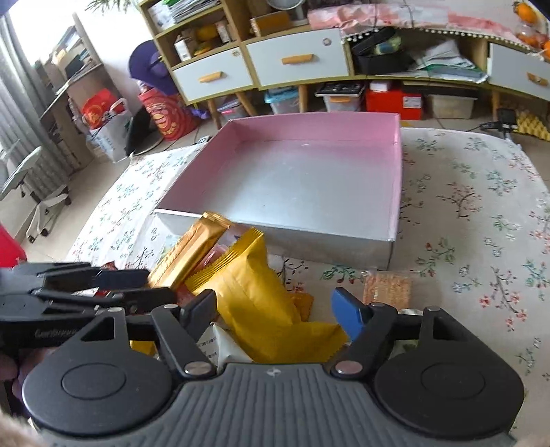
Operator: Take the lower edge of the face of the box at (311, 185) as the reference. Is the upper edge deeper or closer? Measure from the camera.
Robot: Deeper
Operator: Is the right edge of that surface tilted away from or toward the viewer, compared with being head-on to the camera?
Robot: Toward
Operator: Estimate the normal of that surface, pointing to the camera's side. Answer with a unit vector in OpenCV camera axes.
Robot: (-0.27, -0.62, -0.74)
